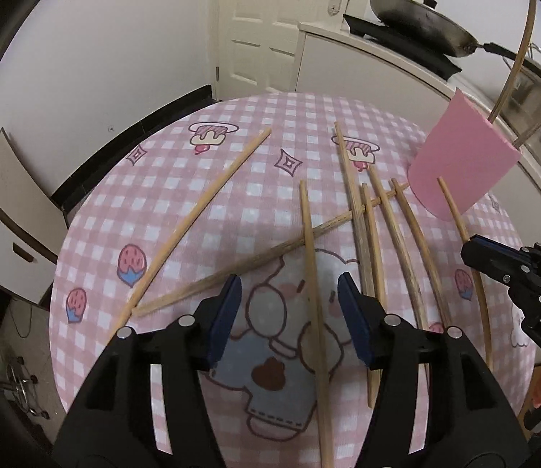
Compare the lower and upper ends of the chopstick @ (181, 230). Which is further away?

upper

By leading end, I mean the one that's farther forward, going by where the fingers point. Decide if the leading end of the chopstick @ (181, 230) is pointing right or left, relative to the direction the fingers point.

right

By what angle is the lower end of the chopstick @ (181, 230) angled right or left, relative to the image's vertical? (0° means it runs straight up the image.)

left by 37°

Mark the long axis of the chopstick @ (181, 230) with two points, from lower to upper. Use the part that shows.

(110, 342) and (270, 128)

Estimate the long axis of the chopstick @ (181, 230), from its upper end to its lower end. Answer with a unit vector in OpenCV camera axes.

x=-0.47, y=0.78, z=-0.42

